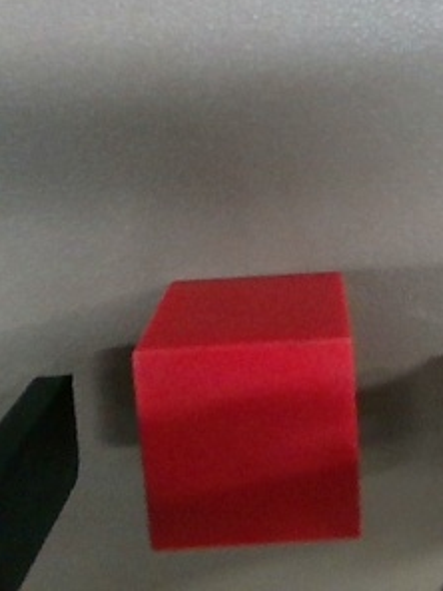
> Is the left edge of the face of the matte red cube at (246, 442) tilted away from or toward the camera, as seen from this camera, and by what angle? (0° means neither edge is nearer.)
Away by 4°.
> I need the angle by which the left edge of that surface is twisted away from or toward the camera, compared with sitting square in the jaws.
Toward by 1°.
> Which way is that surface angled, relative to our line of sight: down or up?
Down.
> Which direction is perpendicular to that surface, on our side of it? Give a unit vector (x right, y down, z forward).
x=-0.10, y=0.32, z=-0.94
